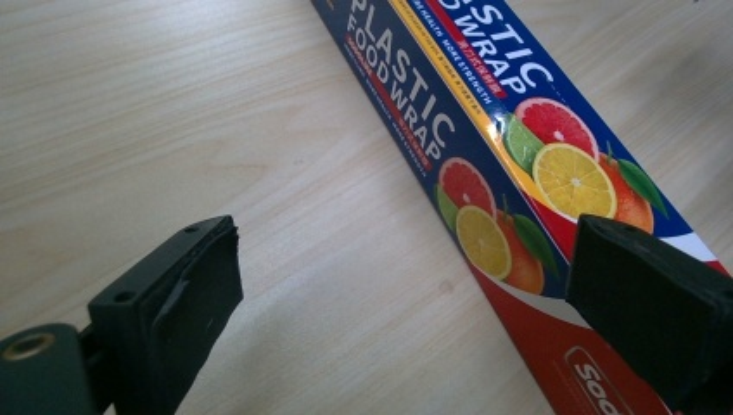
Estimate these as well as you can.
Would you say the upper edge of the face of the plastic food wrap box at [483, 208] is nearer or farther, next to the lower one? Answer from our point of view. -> Nearer.
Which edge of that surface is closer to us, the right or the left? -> The right edge.
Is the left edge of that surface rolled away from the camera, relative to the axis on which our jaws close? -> Yes.
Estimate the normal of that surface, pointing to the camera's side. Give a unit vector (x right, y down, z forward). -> x=-0.85, y=0.31, z=-0.42
